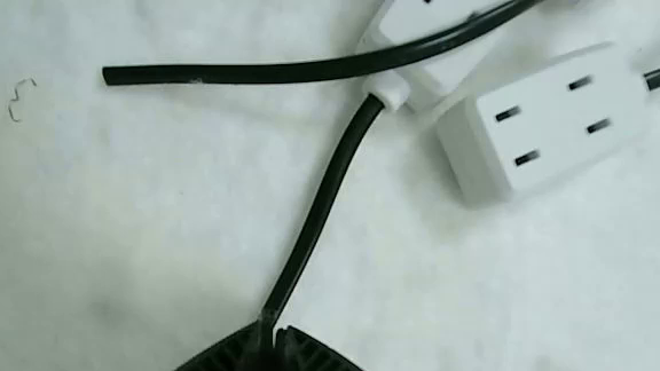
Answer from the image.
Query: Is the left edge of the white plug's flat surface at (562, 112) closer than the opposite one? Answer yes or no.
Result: yes
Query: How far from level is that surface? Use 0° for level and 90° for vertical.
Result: 2°
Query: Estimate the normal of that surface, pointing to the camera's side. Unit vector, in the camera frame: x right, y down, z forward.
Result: [0.19, -0.23, -0.95]
